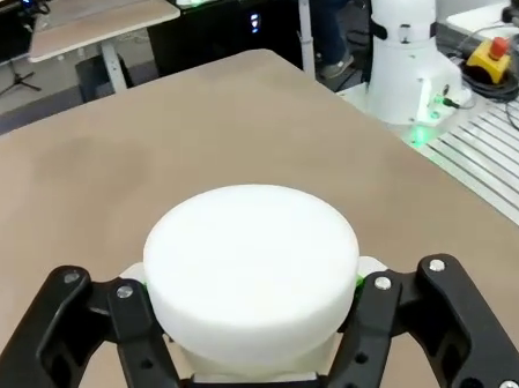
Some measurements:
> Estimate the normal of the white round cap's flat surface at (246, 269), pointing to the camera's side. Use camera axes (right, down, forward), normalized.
(-0.09, -0.75, -0.65)
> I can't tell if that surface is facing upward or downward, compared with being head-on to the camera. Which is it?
up
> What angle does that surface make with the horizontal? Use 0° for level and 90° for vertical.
3 deg
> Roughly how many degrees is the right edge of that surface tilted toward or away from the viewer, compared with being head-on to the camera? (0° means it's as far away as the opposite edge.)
toward by 8 deg
